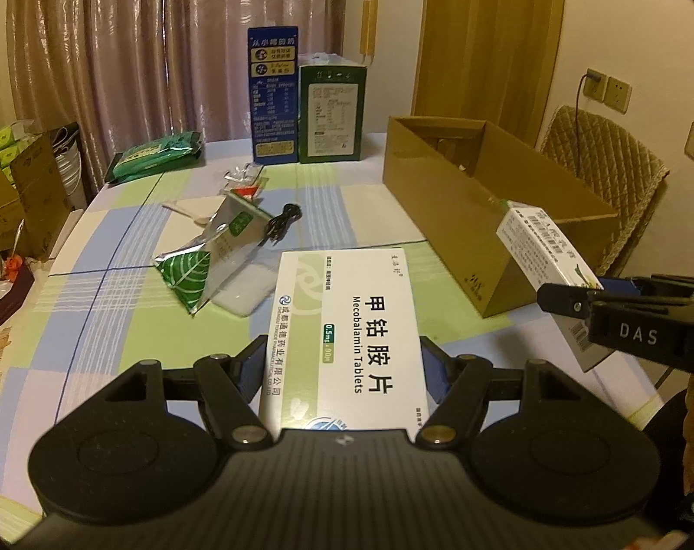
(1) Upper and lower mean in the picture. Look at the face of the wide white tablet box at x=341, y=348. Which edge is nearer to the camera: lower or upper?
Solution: the lower edge
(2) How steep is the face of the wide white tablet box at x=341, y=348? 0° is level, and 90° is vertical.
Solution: 8°
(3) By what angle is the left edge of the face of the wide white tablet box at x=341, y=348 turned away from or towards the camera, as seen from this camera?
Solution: away from the camera by 2°
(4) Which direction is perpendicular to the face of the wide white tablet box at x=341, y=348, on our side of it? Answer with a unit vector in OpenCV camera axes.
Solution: (-0.02, -0.65, -0.76)
